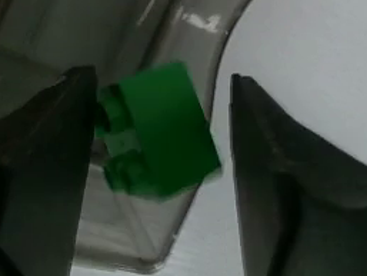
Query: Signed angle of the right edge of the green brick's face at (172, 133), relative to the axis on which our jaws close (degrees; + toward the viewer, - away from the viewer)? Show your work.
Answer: Normal (right, down, forward): (0.18, -0.07, -0.98)
Line between the fingertips: (1.00, 0.01, 0.00)
Result: -11
